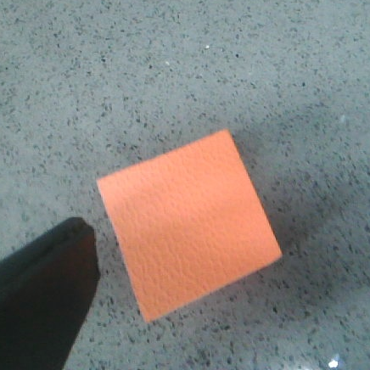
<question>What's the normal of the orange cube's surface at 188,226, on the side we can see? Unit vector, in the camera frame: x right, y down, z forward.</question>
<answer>[-0.09, -0.23, -0.97]</answer>
